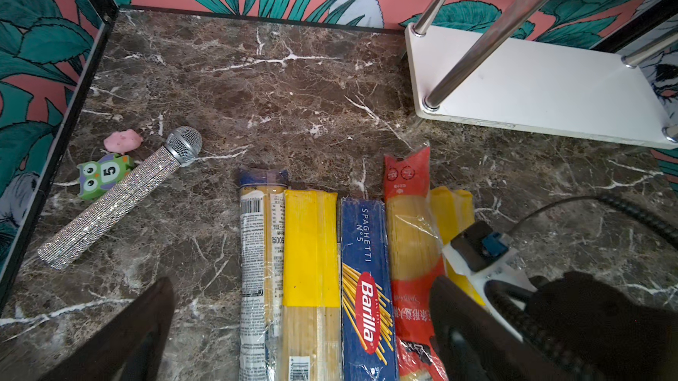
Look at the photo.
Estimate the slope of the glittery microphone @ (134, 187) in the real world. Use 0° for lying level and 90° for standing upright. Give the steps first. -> Ends: left (46, 263); right (198, 132)
Axis, right to left (right, down, forward): [-0.62, 0.72, -0.32]
Up: [0.25, -0.27, -0.93]
Result: 3°.
